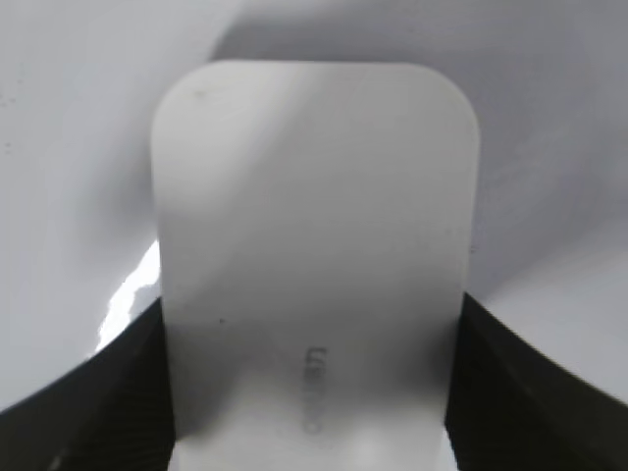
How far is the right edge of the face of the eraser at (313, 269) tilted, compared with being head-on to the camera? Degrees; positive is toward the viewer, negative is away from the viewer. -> -1
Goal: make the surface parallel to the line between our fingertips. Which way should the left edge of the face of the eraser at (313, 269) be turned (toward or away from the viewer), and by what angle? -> Turn it toward the viewer by 1°
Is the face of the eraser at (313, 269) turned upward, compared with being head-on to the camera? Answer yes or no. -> No
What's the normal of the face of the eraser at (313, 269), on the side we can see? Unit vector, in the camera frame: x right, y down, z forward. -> x=0.01, y=0.29, z=-0.96
